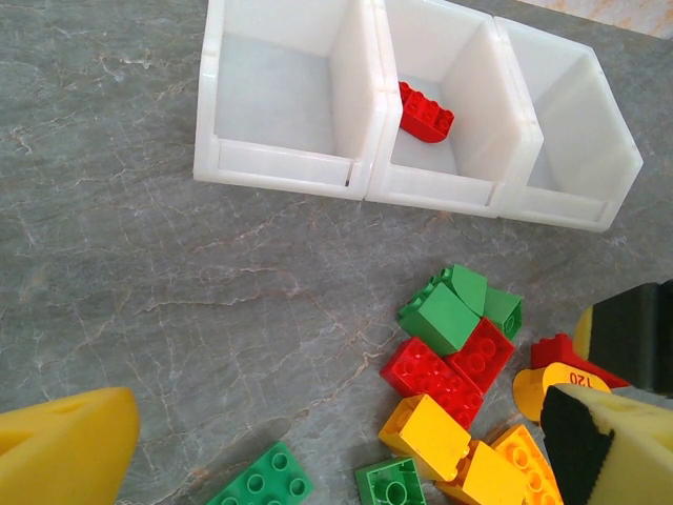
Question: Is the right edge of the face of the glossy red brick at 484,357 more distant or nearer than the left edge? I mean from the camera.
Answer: More distant.

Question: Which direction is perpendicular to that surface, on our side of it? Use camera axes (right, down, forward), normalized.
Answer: x=0.28, y=-0.31, z=-0.91

